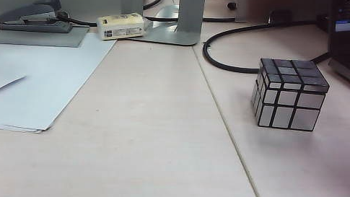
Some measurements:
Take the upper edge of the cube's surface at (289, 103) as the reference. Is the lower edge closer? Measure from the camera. no
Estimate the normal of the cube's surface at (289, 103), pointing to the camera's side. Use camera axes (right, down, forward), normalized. (-0.06, 0.51, -0.86)
